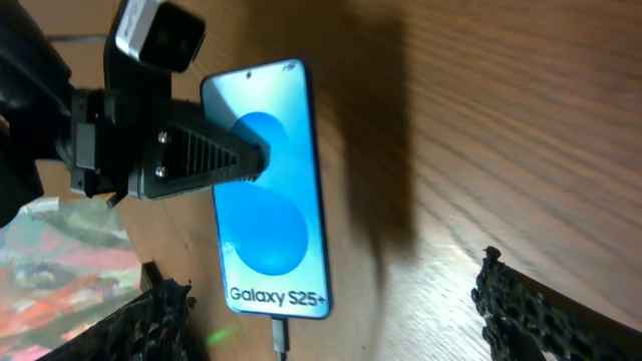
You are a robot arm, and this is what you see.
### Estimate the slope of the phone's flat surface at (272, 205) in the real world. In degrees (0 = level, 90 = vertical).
26°

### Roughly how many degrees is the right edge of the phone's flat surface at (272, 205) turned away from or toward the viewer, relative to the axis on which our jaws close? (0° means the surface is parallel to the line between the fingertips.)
toward the viewer by 19°

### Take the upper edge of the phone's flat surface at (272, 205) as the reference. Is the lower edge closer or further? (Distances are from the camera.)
further

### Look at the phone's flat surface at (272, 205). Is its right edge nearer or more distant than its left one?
nearer

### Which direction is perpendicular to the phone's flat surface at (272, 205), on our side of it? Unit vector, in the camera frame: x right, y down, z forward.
[-0.32, 0.14, -0.94]

